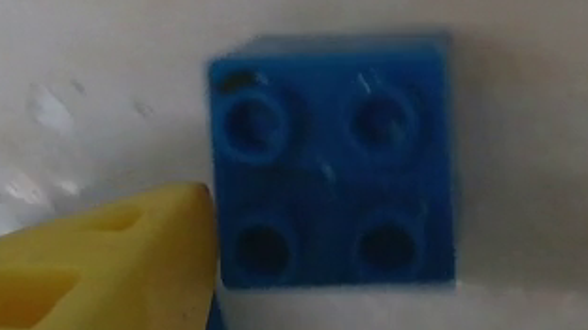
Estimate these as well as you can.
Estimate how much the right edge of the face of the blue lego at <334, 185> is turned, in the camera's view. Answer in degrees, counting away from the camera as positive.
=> -6
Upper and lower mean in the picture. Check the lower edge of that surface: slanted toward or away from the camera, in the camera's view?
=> Away from the camera
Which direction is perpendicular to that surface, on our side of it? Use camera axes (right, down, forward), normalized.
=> [-0.15, 0.27, -0.95]
